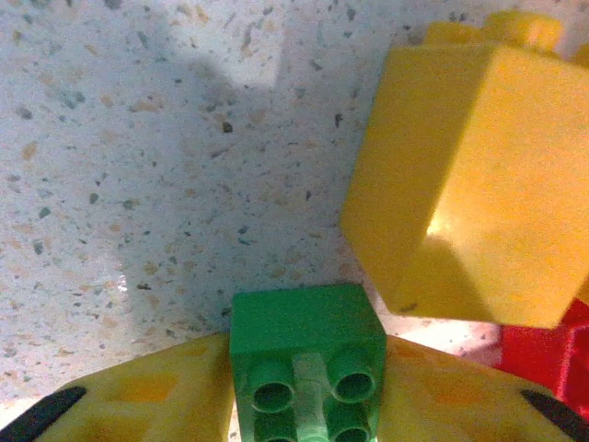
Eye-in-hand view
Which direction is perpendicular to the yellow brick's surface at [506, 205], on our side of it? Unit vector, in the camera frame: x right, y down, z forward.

[0.13, 0.41, -0.90]

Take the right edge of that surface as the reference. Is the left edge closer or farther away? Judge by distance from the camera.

Closer.

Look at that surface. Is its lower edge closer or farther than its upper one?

Farther.

